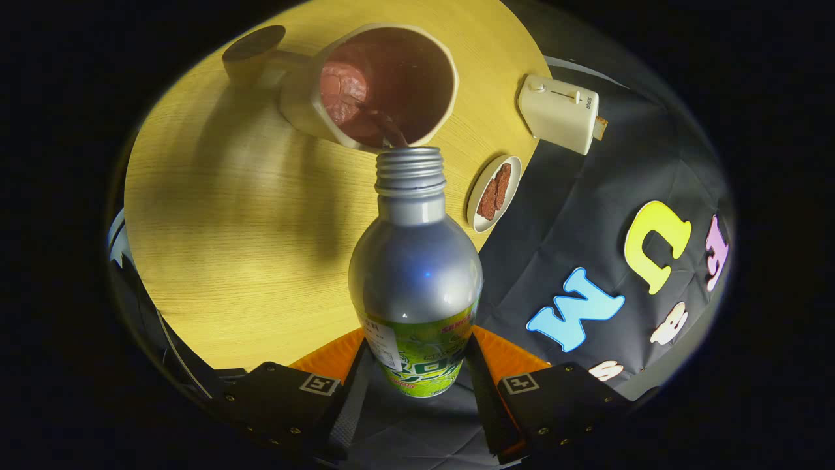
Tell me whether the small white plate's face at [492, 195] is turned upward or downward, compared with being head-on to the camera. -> Down
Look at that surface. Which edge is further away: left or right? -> Right
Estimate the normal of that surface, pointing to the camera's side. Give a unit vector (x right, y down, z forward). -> (0.66, 0.46, -0.59)
